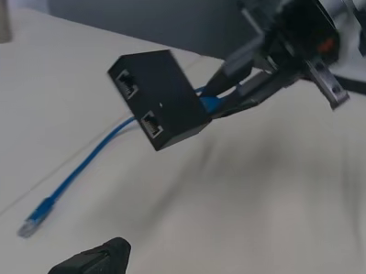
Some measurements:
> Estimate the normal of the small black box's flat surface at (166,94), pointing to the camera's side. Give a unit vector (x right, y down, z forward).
[0.57, -0.44, -0.69]
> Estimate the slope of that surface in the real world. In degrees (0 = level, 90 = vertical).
40°
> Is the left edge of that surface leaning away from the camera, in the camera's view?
no
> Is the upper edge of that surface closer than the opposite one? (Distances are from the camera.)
no
